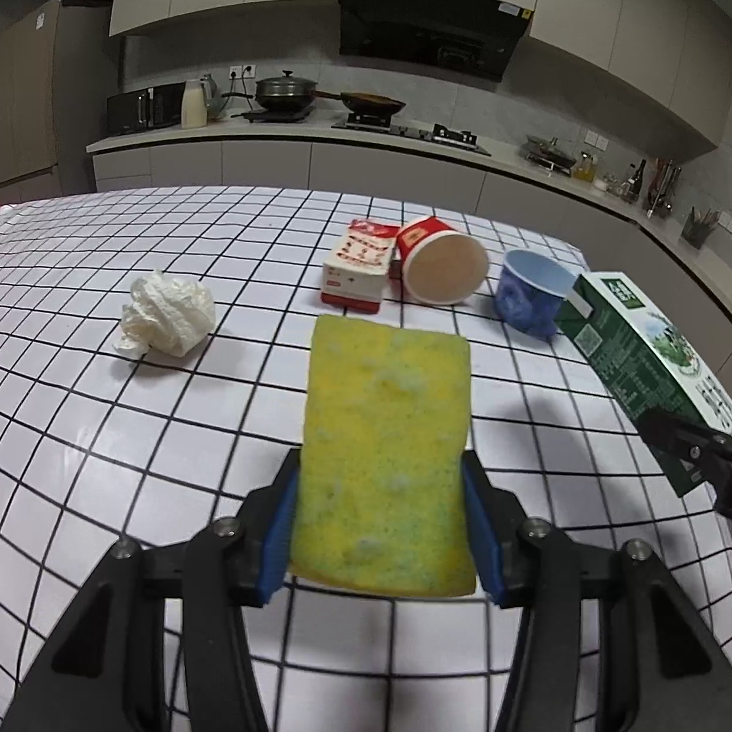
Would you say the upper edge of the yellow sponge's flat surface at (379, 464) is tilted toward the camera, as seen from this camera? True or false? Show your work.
Normal (right, down, forward): x=0.12, y=-0.55, z=-0.82
Result: False.
